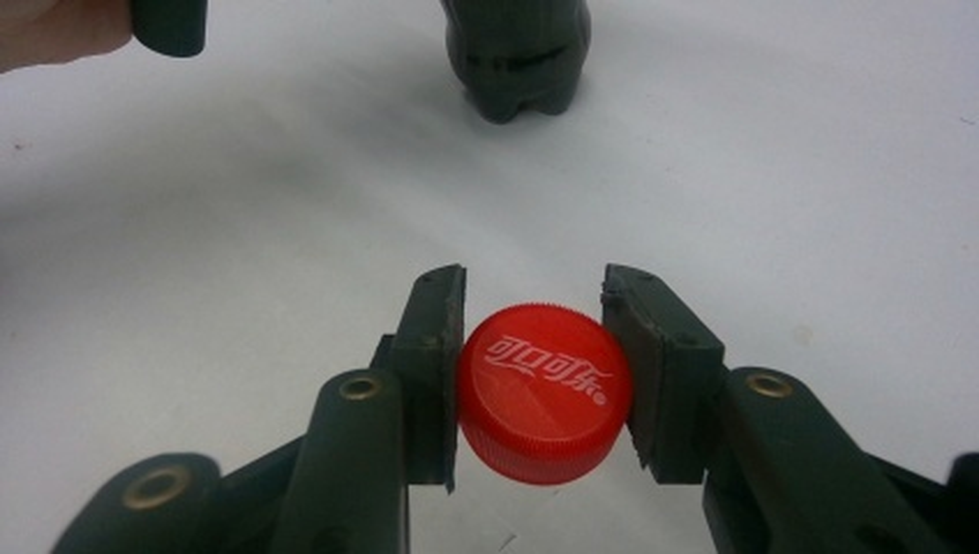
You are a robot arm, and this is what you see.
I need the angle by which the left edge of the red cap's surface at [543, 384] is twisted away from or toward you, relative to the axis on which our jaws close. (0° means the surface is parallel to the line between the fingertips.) Toward by 3 deg
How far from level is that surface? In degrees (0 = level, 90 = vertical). 13 deg
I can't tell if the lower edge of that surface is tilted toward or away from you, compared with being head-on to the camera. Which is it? Toward
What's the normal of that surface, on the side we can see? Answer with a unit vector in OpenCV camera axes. (0.06, -0.60, -0.80)
